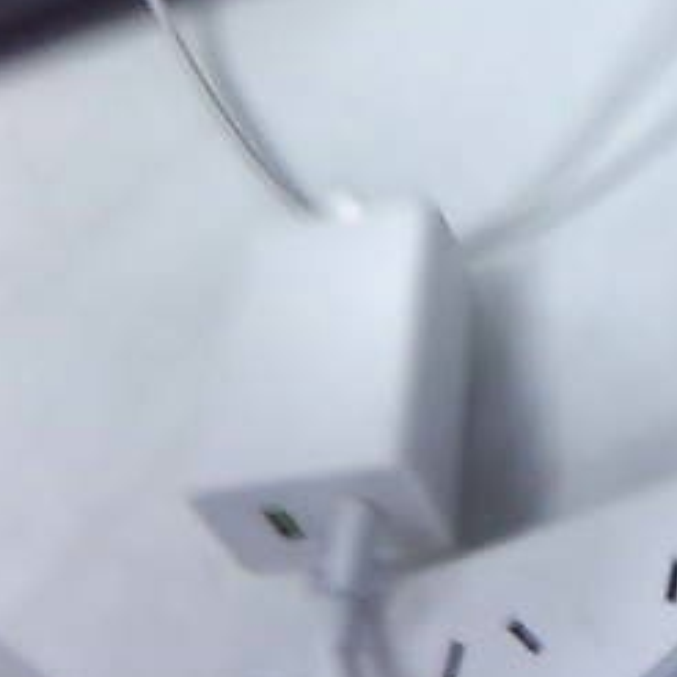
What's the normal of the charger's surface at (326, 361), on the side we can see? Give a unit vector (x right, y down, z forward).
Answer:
(-0.46, -0.48, -0.75)
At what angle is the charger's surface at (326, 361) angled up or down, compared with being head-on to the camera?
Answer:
up by 32°
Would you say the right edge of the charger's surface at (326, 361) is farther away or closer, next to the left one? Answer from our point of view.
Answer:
closer
